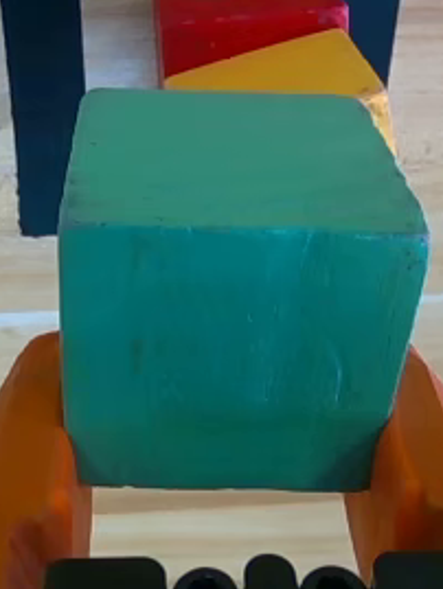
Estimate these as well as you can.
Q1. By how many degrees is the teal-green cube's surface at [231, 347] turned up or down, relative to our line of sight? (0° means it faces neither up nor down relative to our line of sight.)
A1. 35 deg down.

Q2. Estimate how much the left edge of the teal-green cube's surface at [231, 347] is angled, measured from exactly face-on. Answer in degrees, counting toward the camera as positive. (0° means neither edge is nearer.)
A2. 5

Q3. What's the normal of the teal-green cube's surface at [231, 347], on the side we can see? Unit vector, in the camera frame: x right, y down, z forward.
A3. (0.06, 0.52, -0.85)

